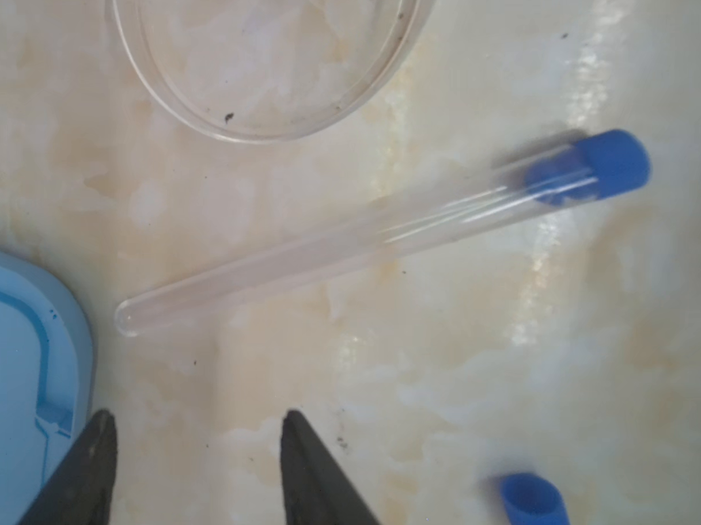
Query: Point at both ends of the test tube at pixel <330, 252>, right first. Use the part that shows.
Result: <644, 150> and <115, 323>
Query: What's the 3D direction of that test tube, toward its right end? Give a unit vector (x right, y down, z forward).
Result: (0.95, -0.32, -0.03)
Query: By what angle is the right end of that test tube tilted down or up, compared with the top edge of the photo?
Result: Up by 18 deg
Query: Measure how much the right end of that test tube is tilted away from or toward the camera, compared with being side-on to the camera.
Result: Toward the camera by 5 deg
